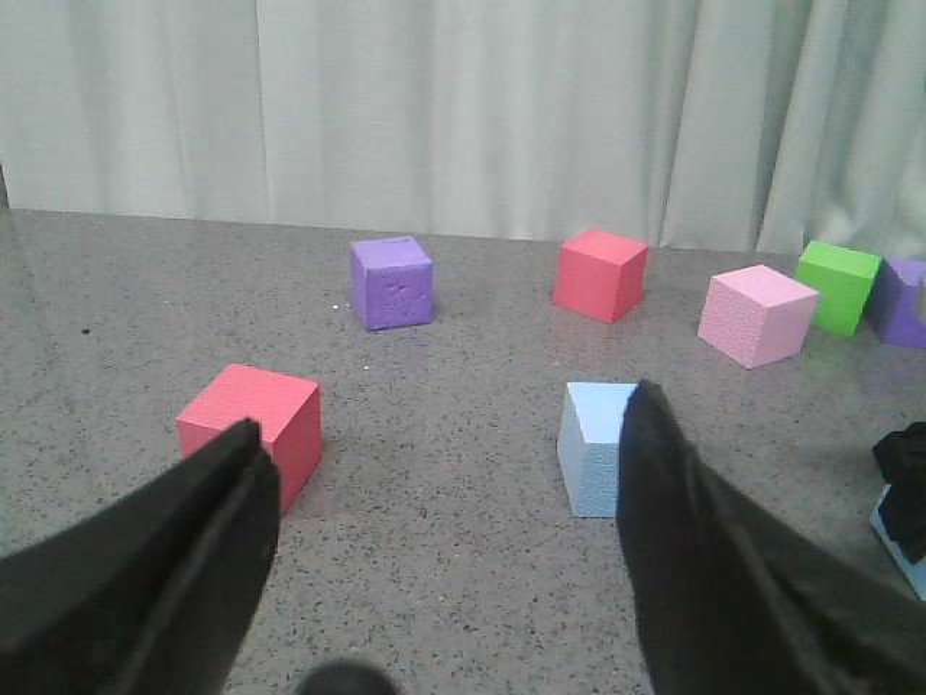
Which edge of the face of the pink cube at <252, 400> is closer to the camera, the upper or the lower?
Lower.
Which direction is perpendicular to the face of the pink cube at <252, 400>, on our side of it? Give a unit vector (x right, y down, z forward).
x=0.07, y=-0.84, z=-0.54
